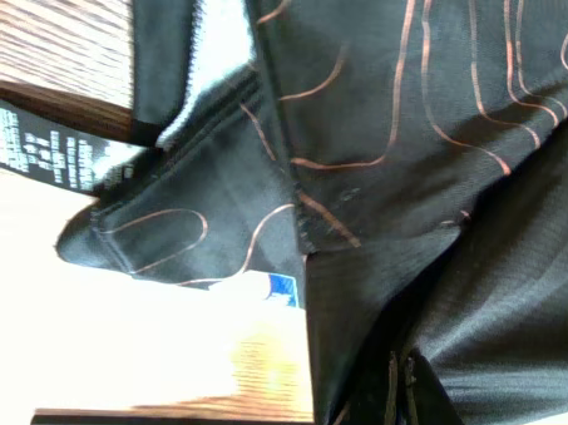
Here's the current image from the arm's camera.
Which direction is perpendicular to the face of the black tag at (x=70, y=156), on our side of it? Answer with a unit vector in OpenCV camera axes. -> [-0.09, 0.69, -0.72]
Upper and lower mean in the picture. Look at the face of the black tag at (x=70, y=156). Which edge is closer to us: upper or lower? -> The upper edge
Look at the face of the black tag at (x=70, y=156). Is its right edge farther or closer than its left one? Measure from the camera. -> Closer
